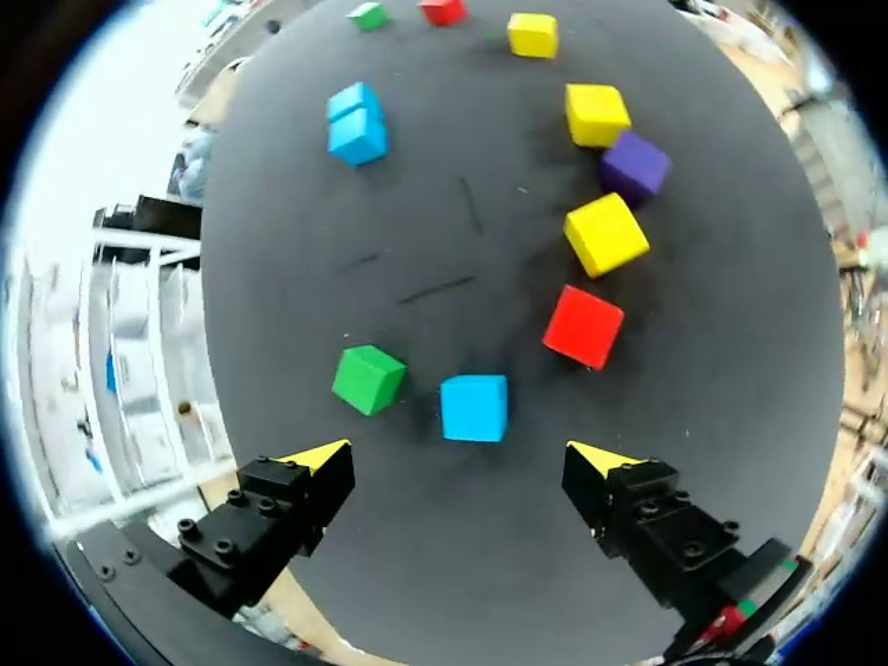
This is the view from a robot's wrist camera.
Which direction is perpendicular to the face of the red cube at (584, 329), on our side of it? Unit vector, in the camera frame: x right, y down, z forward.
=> [-0.32, 0.02, -0.95]
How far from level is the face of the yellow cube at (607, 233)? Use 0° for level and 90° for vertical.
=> 1°
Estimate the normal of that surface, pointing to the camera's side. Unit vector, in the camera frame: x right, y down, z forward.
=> [-0.34, 0.04, -0.94]
